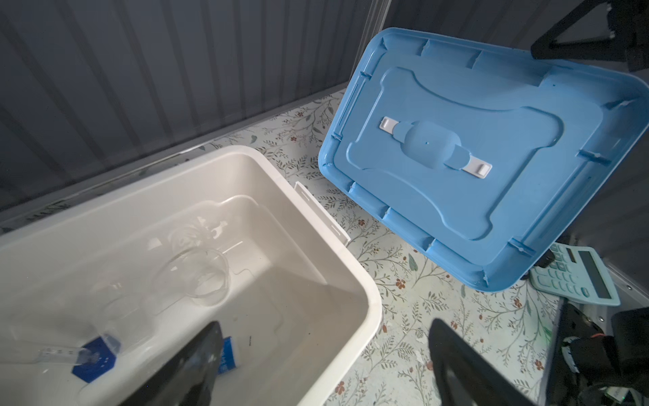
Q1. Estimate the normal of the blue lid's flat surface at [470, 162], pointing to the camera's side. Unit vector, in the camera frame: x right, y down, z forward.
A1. x=-0.59, y=-0.02, z=-0.81

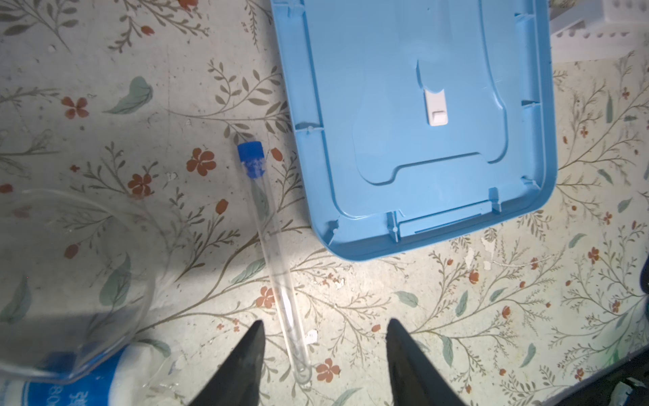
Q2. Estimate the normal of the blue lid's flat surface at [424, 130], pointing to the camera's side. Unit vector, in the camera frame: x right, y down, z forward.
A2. x=0.28, y=0.04, z=-0.96

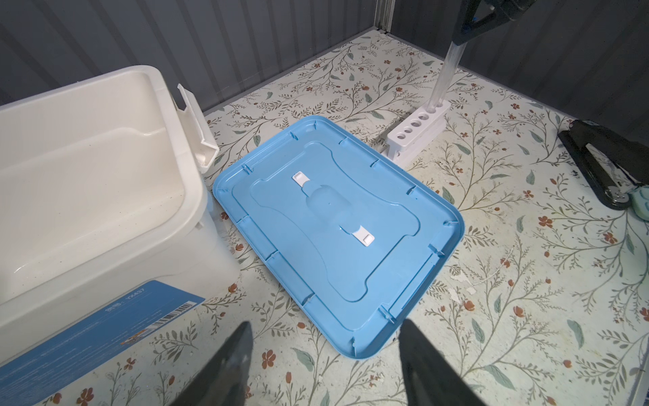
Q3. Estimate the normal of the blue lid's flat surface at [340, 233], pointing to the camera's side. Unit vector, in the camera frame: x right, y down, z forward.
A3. x=-0.03, y=-0.54, z=-0.84

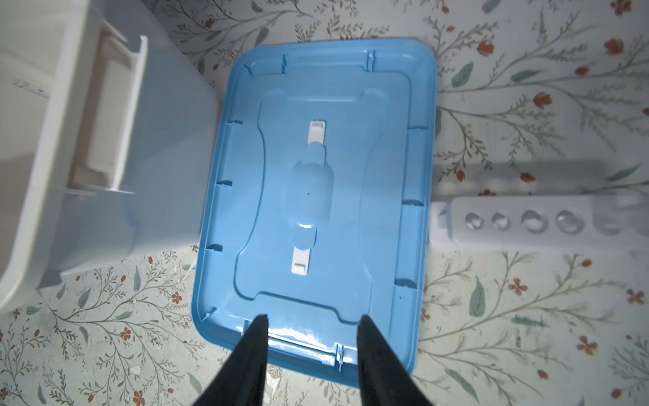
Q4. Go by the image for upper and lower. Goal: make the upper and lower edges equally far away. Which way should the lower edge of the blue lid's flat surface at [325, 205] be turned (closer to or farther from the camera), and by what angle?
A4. Turn it 5 deg farther from the camera

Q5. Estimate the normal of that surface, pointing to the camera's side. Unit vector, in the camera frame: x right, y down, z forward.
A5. x=-0.17, y=-0.11, z=-0.98

